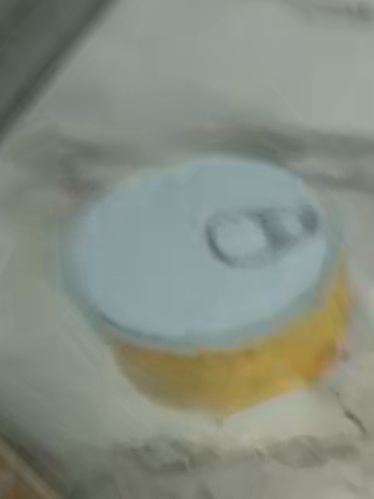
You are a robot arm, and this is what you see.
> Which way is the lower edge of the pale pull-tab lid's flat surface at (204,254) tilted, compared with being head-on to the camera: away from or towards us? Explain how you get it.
Normal (right, down, forward): (-0.20, -0.48, -0.86)
Result: towards
